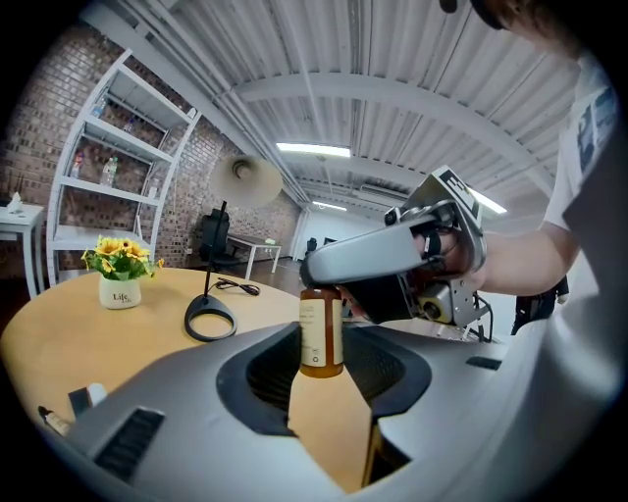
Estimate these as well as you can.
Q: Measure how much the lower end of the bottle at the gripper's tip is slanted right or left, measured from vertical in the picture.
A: right by 2 deg
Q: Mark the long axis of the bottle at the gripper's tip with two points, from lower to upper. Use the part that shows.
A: (x=322, y=378) and (x=319, y=286)
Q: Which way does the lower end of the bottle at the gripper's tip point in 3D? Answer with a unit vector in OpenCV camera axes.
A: (0.03, 0.96, -0.28)
